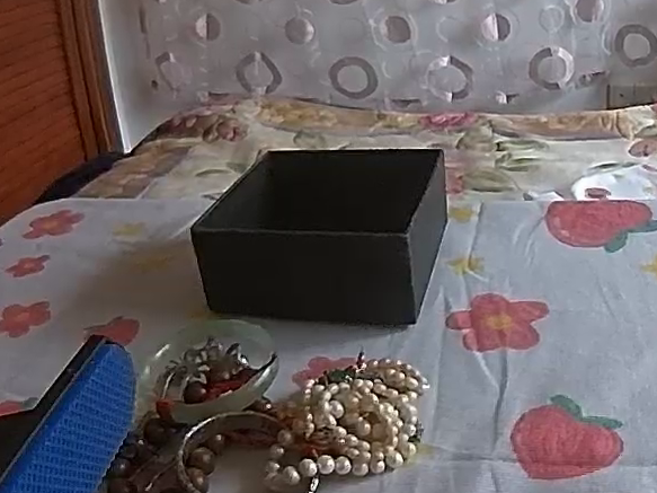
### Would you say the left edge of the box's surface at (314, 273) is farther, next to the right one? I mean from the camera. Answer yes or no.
Yes

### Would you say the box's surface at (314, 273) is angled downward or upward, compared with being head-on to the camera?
Down

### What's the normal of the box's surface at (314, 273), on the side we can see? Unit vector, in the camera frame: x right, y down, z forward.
(-0.28, 0.47, -0.84)

